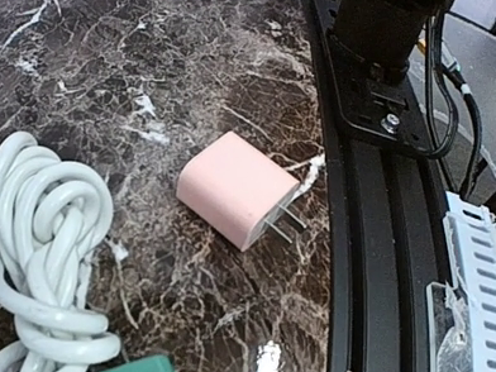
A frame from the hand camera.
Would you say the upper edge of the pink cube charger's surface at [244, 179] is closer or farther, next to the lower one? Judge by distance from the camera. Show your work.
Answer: Normal (right, down, forward): [0.23, -0.61, -0.76]
Result: Farther
